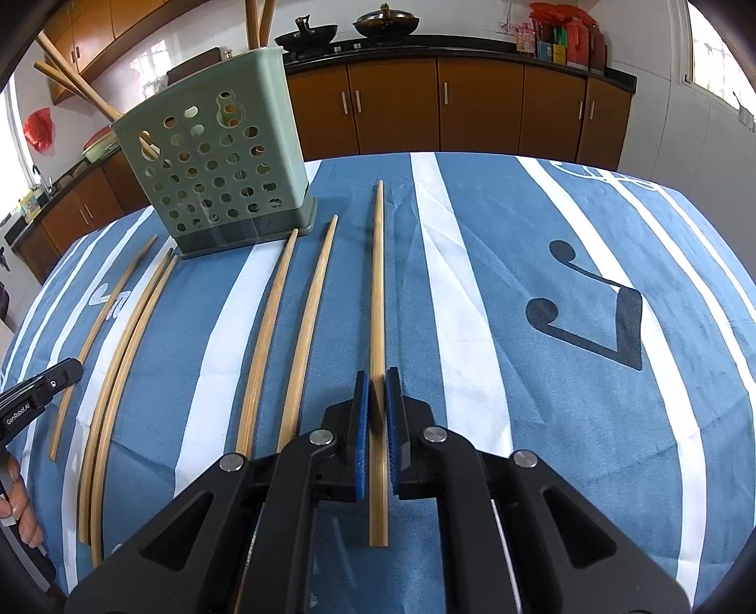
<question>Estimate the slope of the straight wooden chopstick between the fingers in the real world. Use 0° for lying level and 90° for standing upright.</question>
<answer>0 degrees.</answer>
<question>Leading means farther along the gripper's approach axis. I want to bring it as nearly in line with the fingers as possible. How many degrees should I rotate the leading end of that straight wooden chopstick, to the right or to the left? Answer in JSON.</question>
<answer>{"turn": "none", "degrees": 0}</answer>
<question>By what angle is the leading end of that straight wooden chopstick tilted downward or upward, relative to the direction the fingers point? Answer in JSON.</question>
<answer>{"direction": "up", "degrees": 35}</answer>
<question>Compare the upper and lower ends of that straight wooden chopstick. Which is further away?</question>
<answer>Upper.</answer>
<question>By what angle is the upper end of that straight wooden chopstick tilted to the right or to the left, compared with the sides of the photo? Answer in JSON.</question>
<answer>{"direction": "none", "degrees": 0}</answer>
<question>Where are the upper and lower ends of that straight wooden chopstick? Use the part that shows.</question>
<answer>(378, 181) and (377, 546)</answer>
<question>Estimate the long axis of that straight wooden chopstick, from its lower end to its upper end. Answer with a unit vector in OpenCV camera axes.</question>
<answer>(0.00, -0.76, 0.64)</answer>
